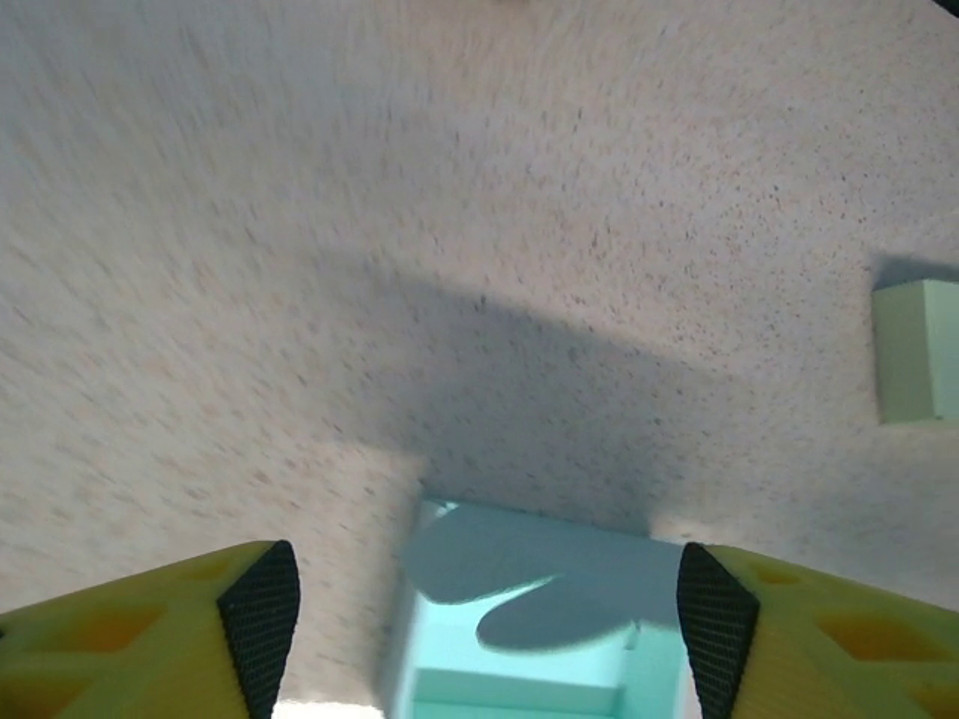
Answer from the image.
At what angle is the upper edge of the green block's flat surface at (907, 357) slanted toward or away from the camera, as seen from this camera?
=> Away by 3 degrees.
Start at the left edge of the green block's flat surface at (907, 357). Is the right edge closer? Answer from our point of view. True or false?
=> True.
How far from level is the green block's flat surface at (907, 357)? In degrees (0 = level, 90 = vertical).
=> 87 degrees.
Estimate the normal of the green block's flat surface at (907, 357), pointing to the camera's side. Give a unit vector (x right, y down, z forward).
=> (-0.94, -0.04, -0.33)
